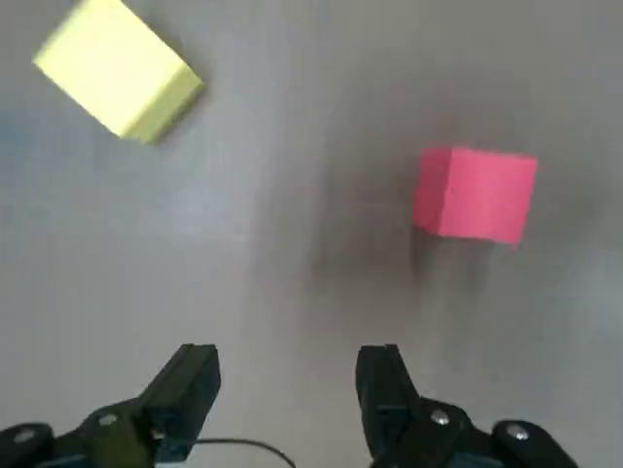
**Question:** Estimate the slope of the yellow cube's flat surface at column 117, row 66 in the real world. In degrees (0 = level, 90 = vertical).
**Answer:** 2 degrees

